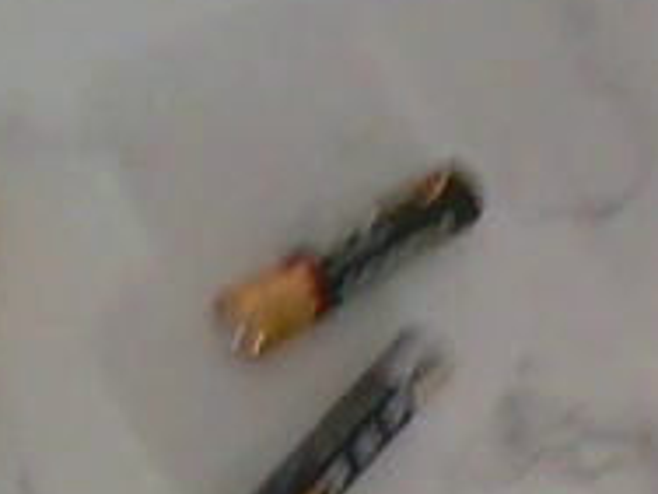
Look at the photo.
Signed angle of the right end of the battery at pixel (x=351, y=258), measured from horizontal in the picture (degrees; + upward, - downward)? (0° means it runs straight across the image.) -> 31
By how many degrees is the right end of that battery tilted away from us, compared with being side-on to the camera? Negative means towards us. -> 28
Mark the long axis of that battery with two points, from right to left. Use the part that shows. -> (x=477, y=182) and (x=225, y=335)
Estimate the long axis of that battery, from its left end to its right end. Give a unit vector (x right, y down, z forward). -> x=0.77, y=-0.46, z=0.45
